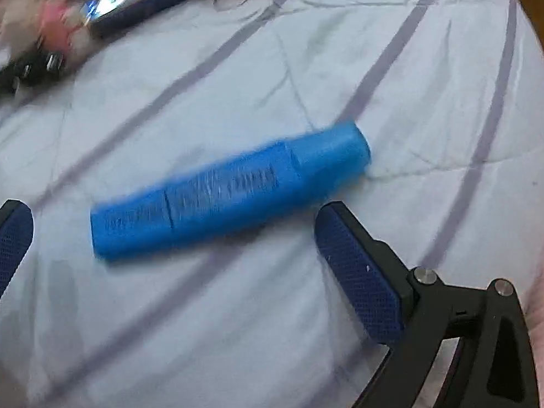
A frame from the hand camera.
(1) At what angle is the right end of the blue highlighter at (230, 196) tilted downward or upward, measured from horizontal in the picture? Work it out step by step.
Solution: Ends: right (367, 142); left (89, 238)
Result: Upward by 19°
